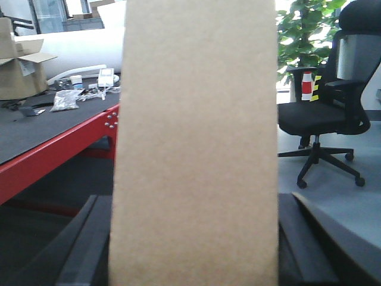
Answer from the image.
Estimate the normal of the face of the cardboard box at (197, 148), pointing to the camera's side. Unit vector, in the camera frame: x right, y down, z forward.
(-0.01, -0.04, -1.00)

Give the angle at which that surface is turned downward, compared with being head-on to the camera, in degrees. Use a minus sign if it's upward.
-1

